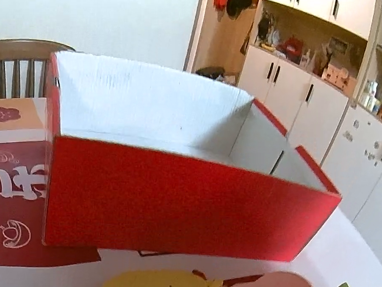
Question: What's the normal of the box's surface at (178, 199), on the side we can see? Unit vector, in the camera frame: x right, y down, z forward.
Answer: (0.29, 0.57, -0.77)

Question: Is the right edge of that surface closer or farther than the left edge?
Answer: farther

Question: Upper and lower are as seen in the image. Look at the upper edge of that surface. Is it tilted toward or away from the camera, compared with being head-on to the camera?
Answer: toward

